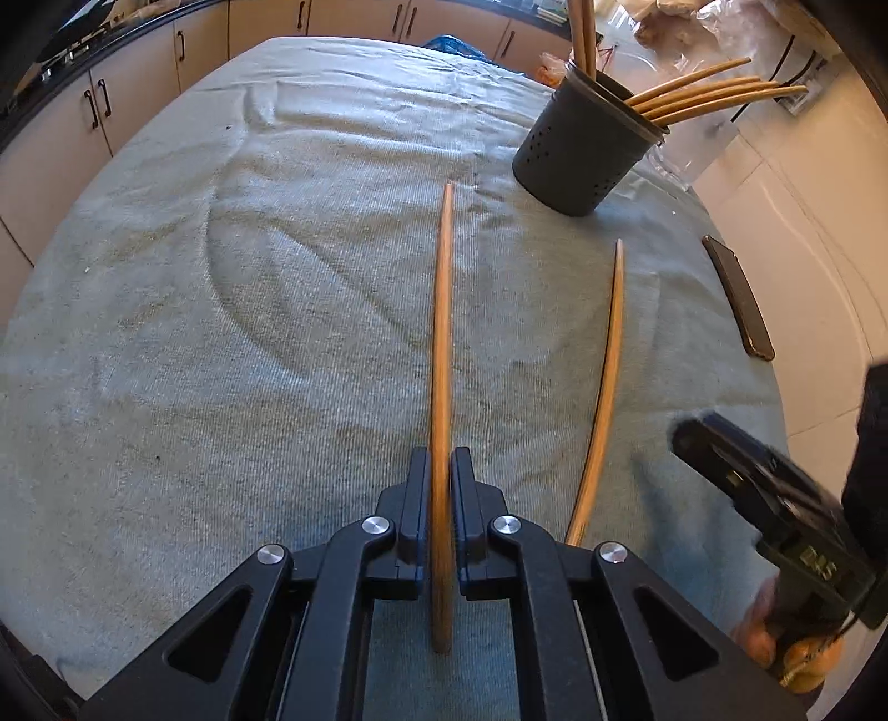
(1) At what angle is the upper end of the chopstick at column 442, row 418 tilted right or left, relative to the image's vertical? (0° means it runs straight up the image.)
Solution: 0°
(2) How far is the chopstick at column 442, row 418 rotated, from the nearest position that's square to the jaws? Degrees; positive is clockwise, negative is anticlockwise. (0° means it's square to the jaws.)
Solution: 1
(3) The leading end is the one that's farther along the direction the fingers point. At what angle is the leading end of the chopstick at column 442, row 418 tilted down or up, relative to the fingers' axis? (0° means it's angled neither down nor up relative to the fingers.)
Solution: 50° up
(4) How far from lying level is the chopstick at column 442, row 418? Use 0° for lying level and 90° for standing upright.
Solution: 2°
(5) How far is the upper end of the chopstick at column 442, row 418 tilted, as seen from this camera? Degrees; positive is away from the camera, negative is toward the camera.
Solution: 27
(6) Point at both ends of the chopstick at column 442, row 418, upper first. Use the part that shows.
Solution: column 443, row 181 and column 440, row 653
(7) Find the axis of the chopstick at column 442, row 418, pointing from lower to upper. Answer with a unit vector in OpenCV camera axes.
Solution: [0.00, -0.90, 0.43]
